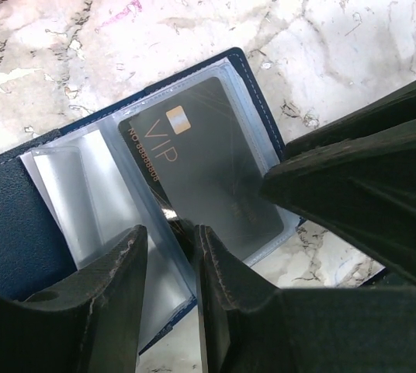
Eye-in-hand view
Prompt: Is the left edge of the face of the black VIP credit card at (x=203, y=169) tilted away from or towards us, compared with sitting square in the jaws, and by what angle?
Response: Towards us by 20 degrees

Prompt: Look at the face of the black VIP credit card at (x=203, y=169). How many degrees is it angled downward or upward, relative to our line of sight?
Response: Upward by 3 degrees

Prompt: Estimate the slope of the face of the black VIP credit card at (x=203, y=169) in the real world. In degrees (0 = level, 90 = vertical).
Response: 4 degrees

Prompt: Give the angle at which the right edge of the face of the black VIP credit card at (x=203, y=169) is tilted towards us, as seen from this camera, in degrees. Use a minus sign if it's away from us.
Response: -23

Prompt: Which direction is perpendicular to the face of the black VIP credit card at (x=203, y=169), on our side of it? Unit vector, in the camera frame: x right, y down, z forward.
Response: x=0.40, y=0.00, z=-0.92

